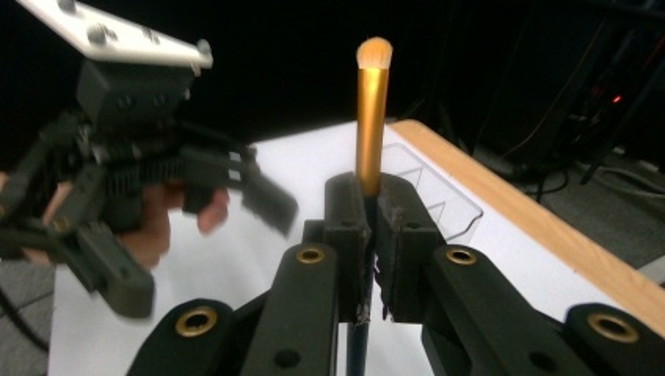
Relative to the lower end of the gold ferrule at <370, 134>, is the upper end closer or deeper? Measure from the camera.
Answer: Closer
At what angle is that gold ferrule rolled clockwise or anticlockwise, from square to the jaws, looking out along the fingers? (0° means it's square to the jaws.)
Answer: 0 degrees
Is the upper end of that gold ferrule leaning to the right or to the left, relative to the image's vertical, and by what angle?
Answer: 3 degrees to the right
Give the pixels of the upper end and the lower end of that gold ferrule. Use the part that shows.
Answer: <373, 69> and <367, 196>
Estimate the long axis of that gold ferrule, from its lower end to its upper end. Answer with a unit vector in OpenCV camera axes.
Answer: (0.00, -0.91, -0.42)
